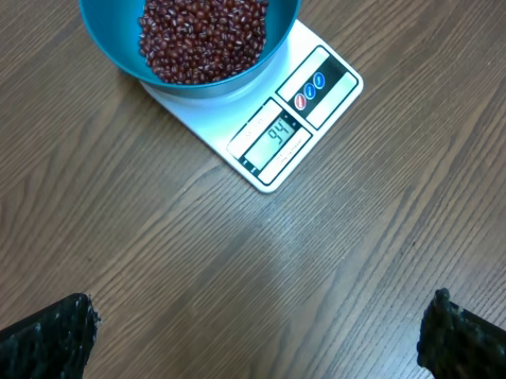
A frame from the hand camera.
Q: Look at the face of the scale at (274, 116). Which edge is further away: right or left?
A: right
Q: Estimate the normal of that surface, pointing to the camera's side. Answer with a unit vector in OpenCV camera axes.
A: [0.08, -0.05, -1.00]
